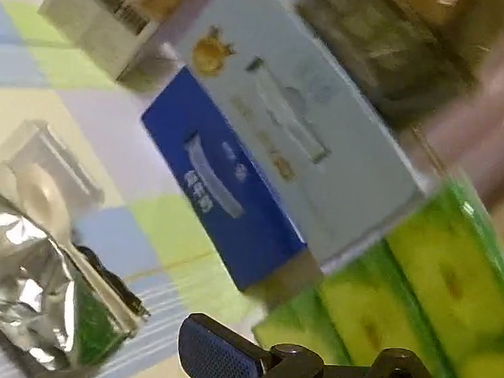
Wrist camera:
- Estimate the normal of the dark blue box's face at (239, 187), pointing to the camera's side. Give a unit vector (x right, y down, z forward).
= (-0.44, 0.07, -0.90)
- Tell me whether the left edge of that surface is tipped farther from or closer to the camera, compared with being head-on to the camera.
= farther
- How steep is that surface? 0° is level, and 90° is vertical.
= 88 degrees
